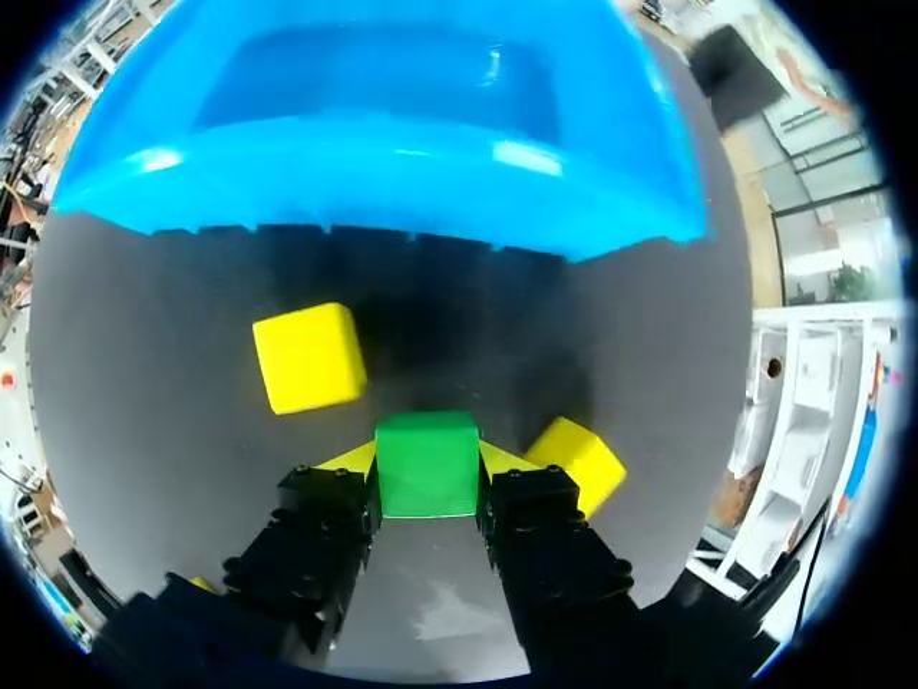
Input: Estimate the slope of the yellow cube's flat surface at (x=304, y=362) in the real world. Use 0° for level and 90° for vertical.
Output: 2 degrees
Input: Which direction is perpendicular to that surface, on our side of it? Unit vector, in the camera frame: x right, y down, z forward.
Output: (0.19, 0.06, -0.98)
